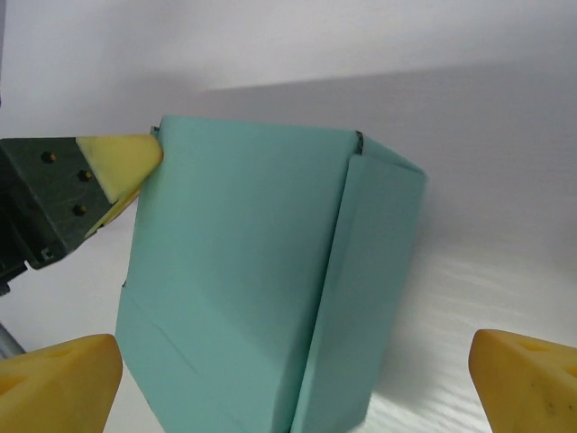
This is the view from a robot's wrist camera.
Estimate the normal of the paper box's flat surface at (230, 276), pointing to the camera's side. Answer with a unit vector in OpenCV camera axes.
x=-0.69, y=-0.08, z=-0.72
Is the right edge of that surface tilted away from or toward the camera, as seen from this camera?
Toward
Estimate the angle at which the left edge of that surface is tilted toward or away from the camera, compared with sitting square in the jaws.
43 degrees away
